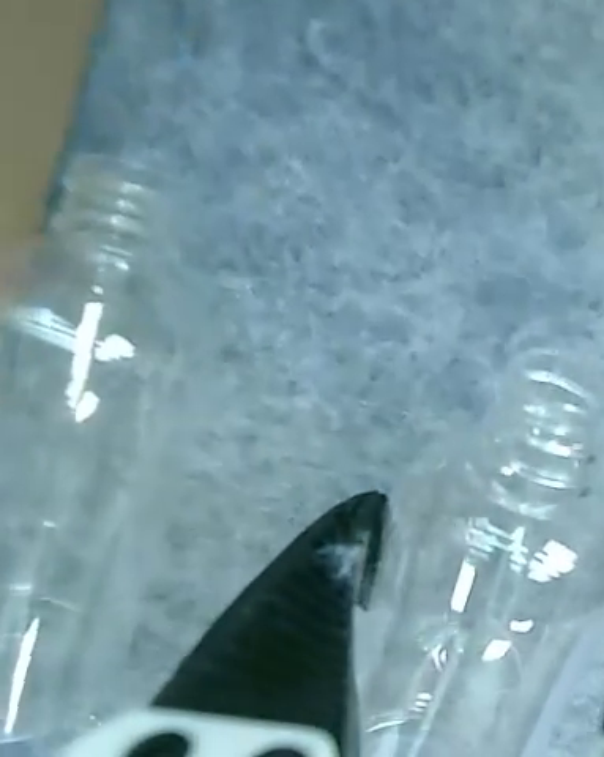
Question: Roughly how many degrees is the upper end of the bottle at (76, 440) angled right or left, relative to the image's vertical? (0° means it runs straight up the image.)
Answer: right by 6°

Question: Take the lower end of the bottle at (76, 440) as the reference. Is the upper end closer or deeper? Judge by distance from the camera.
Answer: closer

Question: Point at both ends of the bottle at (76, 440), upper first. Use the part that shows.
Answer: (109, 158) and (47, 745)

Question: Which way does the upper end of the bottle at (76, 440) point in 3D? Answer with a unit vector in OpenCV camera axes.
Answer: (0.19, -0.91, -0.38)

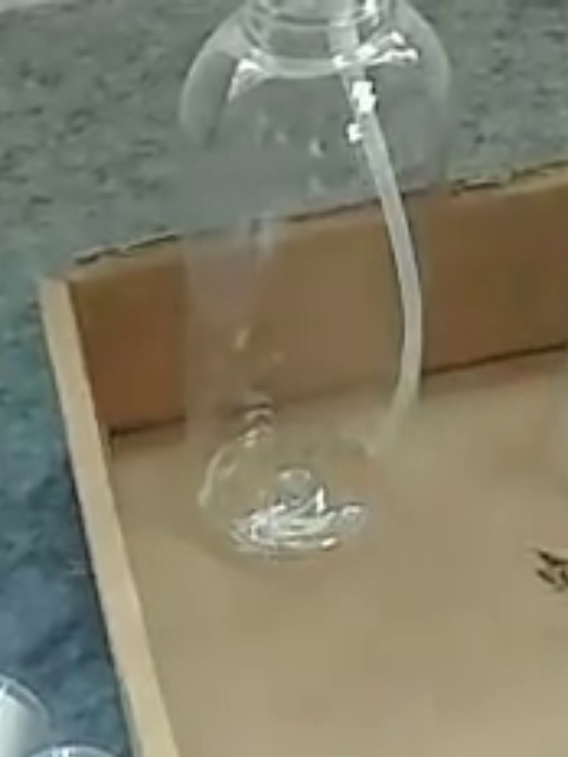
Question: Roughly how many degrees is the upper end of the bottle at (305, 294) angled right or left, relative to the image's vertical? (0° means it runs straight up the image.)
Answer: right by 6°

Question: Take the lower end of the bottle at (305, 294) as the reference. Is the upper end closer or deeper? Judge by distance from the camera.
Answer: closer

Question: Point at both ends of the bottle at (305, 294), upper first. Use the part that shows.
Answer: (337, 1) and (276, 555)

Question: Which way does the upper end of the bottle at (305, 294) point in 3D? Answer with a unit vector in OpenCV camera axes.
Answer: (0.04, -0.63, -0.77)

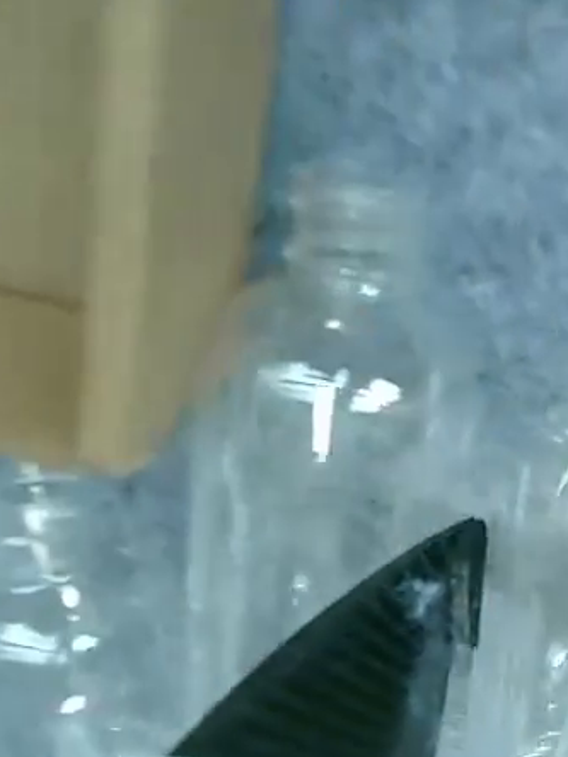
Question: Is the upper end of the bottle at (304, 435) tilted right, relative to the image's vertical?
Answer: yes

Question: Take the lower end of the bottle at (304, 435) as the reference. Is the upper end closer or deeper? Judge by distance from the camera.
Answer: closer

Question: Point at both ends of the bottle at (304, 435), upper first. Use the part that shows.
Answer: (377, 174) and (222, 721)

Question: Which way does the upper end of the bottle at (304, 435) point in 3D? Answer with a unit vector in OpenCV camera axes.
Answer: (0.21, -0.85, -0.48)

